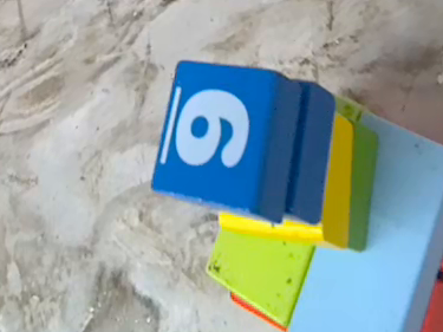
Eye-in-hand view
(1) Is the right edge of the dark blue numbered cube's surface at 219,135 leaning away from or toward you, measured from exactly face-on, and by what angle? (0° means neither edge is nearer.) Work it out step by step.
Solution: Normal (right, down, forward): [-0.50, -0.20, -0.84]
Result: 31° toward
